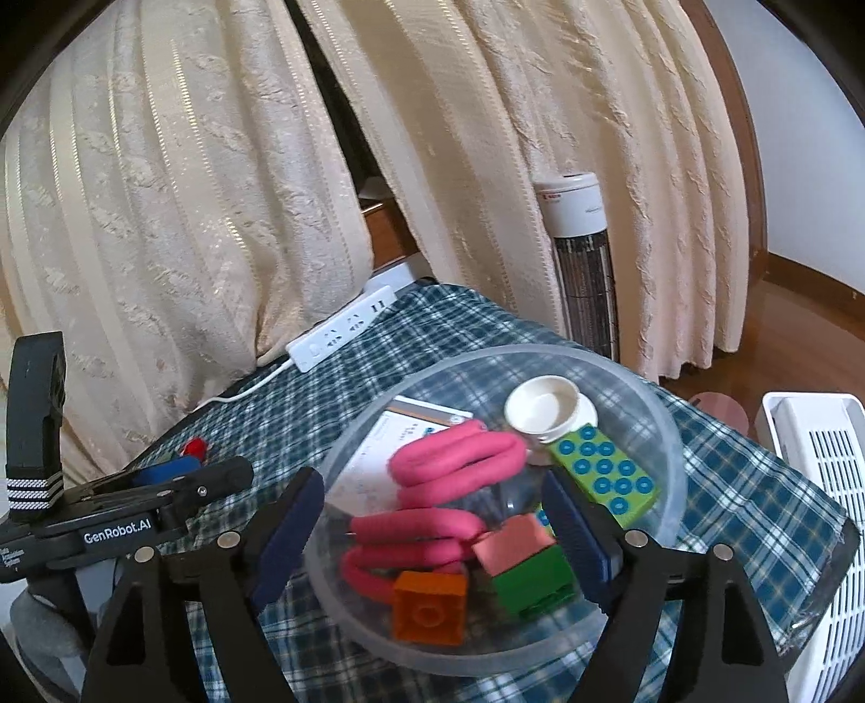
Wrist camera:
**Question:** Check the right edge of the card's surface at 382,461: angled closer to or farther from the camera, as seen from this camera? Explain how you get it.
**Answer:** Normal (right, down, forward): [-0.14, -0.80, -0.59]
Result: Closer to the camera

